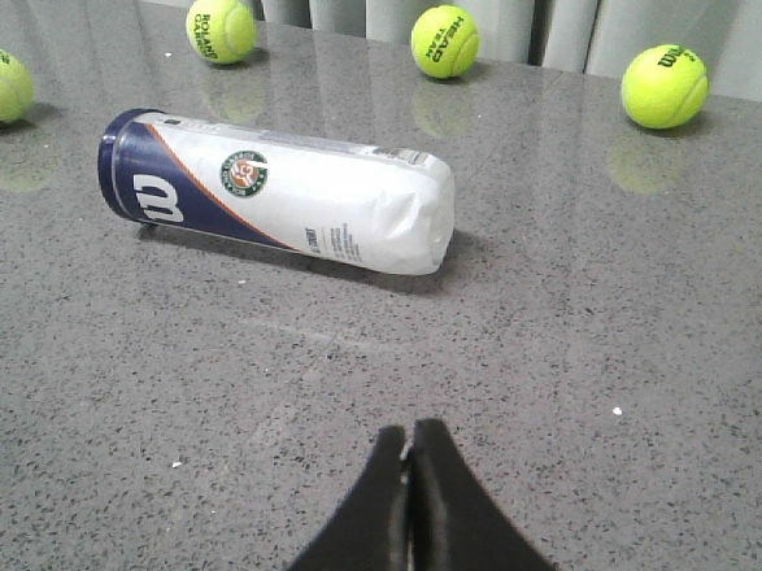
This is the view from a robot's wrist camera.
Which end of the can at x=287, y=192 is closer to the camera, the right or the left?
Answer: right
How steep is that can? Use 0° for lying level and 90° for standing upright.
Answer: 0°
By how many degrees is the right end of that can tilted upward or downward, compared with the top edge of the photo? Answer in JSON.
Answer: {"direction": "down", "degrees": 10}
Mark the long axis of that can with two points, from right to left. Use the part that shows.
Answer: x=454, y=220 and x=97, y=159
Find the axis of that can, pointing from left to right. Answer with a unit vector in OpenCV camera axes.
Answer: x=0.94, y=0.19, z=-0.28
